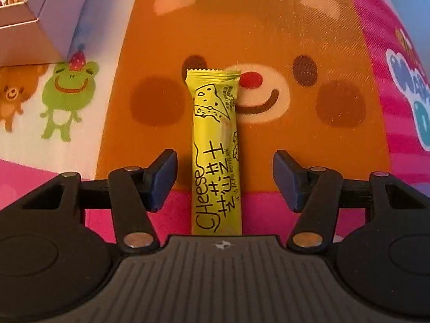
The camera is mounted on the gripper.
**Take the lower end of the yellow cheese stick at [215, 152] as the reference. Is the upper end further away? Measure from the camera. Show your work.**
Ends: upper [214, 69]; lower [216, 235]
Axis, lower to upper (right, down, forward): (-0.01, -0.99, 0.17)
Result: Yes.

